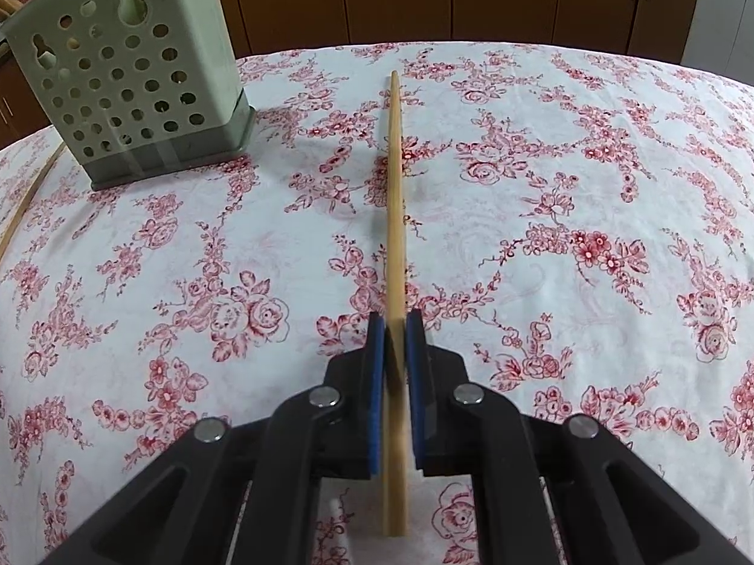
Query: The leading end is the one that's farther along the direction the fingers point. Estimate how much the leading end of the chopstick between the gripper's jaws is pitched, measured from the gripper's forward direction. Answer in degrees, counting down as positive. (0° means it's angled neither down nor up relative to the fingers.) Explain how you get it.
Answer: Ends: upper (394,71); lower (396,536)
Axis, lower to upper (right, down, forward): [0.02, -0.85, 0.52]
Fingers: [0.04, -0.38, 0.92]
Result: -36
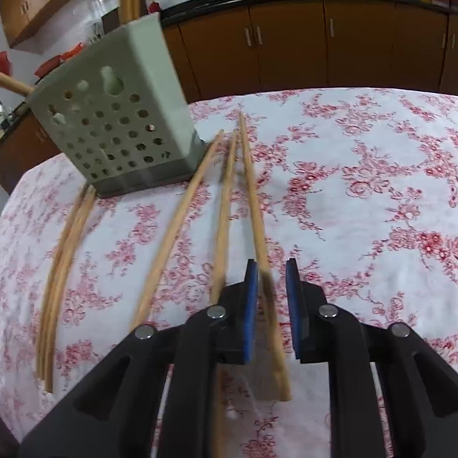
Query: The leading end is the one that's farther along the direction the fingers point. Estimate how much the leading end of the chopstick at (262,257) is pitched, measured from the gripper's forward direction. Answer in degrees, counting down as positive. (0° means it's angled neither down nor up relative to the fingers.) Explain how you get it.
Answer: Ends: upper (242,111); lower (286,400)
Axis, lower to upper (right, down, forward): [-0.05, -0.82, 0.56]
Fingers: [0.17, -0.34, 0.93]
Result: -37
